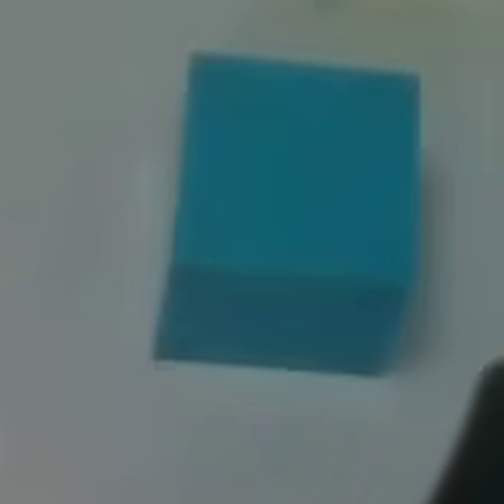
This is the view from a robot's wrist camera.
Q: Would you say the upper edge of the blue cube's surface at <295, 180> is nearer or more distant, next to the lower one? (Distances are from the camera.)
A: More distant
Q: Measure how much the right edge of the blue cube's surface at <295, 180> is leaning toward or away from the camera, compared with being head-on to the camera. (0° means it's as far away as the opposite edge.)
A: Away from the camera by 9 deg
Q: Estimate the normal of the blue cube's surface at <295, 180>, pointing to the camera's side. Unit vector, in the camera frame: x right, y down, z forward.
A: x=0.12, y=-0.40, z=-0.91
